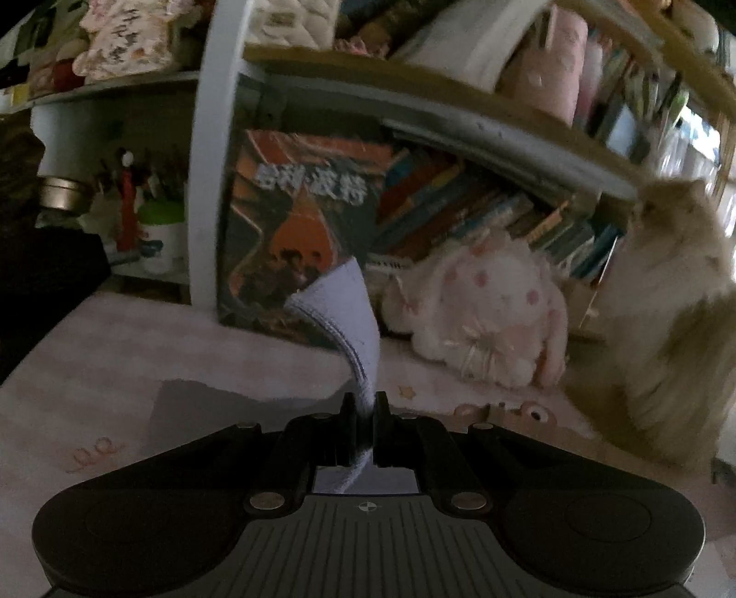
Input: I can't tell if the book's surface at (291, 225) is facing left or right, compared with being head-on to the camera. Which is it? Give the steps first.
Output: Normal (right, down, forward): [-0.09, 0.23, -0.97]
Result: left
